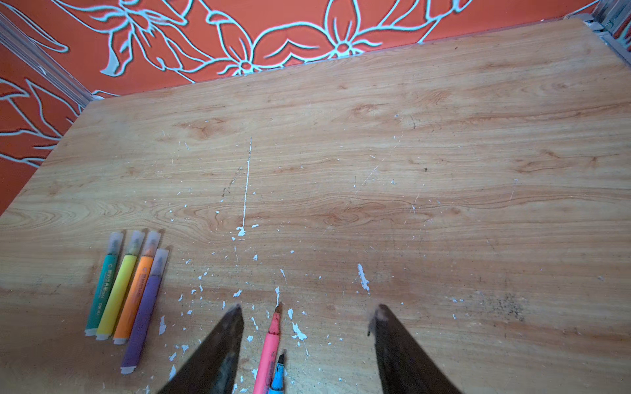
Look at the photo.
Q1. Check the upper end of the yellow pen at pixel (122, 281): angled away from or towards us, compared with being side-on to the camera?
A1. away from us

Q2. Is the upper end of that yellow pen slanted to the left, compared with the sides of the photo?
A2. no

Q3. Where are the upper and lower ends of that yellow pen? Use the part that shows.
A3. (139, 231) and (101, 340)

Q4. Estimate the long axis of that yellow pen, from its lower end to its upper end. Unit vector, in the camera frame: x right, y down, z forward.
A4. (-0.07, -0.86, 0.51)

